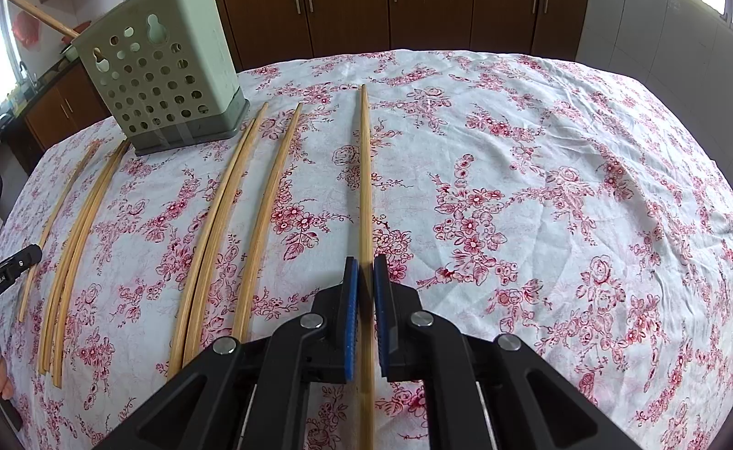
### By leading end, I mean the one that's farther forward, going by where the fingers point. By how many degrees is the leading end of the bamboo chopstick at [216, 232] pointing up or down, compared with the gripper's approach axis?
up by 35 degrees

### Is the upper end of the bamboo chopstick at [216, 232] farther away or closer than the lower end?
farther away

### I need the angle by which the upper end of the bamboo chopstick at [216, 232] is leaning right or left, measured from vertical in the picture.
right by 16 degrees

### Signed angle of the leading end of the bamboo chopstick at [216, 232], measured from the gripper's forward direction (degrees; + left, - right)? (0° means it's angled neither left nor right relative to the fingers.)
2

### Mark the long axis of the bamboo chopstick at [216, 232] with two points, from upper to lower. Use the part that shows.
[266, 102] and [189, 367]

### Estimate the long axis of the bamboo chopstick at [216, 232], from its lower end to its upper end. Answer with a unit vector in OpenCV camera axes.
x=-0.03, y=-0.83, z=0.56

